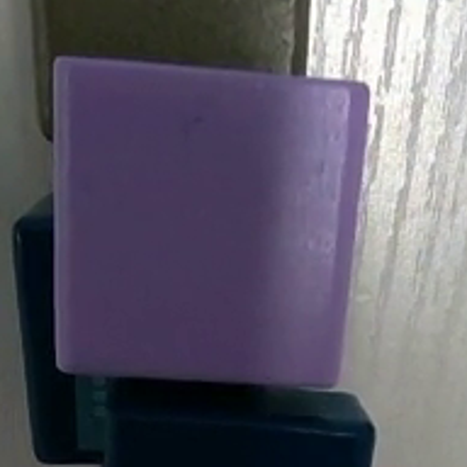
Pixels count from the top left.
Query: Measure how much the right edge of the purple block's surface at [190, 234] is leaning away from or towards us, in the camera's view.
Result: 2° towards
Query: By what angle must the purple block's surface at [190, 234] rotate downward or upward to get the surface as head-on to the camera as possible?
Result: Turn it 3° up
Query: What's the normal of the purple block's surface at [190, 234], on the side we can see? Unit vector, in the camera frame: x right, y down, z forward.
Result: (0.00, 0.04, -1.00)
